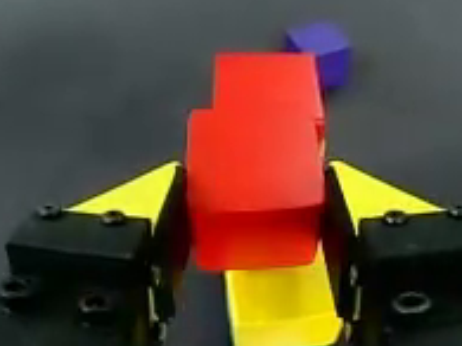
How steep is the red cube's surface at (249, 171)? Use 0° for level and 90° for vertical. 5 degrees
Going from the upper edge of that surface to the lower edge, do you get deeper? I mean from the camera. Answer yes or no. No
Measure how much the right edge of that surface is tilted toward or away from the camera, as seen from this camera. 5 degrees toward the camera
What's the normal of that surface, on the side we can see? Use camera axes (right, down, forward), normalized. (-0.09, -0.66, -0.74)
